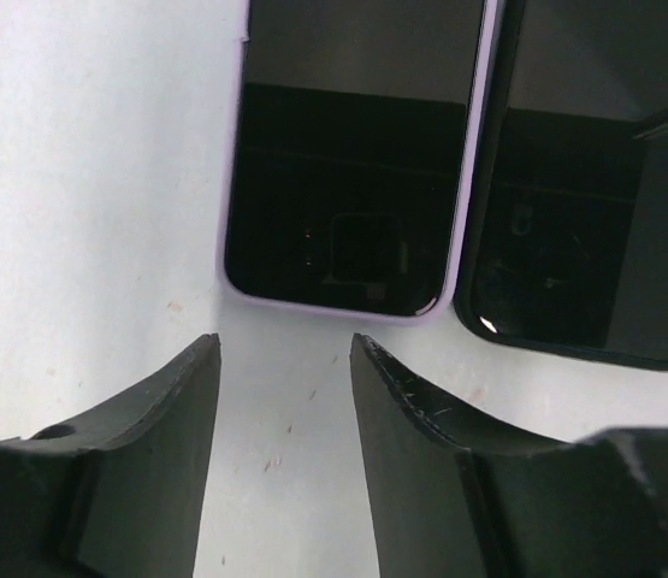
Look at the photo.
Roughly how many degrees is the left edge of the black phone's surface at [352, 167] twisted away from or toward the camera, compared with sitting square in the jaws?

away by 6°

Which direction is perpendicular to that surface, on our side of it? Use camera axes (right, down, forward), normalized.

(-0.02, 0.08, -1.00)

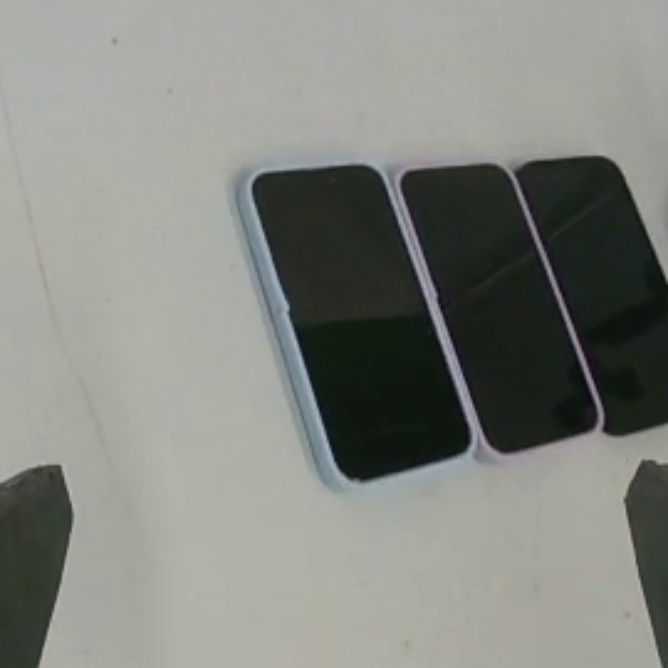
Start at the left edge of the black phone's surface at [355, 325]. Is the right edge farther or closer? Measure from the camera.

farther

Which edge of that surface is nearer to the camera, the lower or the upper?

lower

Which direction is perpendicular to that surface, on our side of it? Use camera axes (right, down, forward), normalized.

(0.40, -0.35, -0.85)

